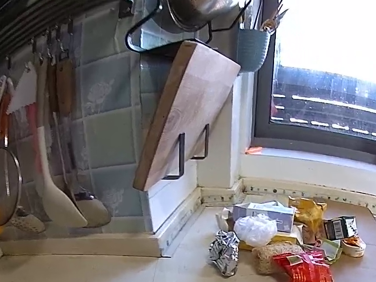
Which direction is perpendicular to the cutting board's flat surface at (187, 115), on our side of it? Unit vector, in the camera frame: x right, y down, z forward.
x=0.89, y=0.36, z=-0.26

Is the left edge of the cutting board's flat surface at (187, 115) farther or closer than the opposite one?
Closer.

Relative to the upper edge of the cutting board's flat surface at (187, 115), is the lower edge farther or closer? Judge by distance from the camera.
Farther.

